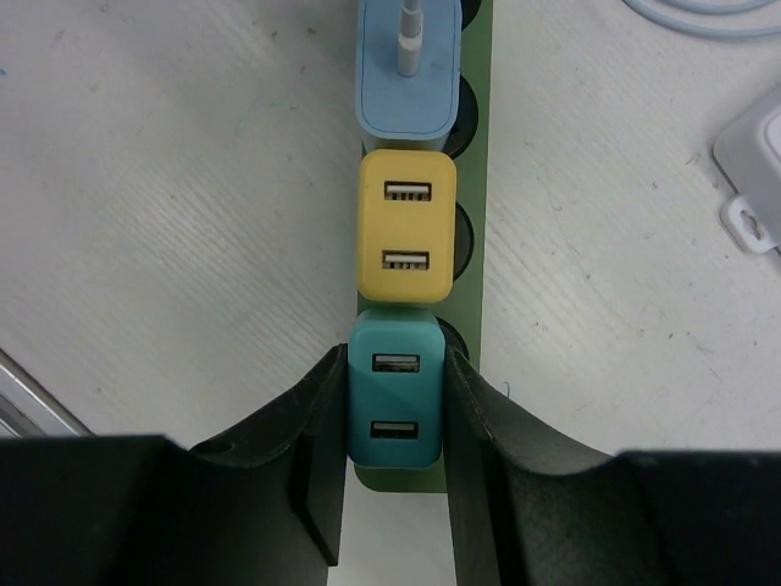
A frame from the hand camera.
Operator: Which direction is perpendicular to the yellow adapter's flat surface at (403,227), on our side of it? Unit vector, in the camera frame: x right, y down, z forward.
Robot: [0.06, 0.04, -1.00]
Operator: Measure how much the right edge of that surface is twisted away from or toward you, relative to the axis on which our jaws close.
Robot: Away by 4°
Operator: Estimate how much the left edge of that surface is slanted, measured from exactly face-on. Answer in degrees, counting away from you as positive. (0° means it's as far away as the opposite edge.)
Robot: -5
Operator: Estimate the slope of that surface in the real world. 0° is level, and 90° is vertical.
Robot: 2°
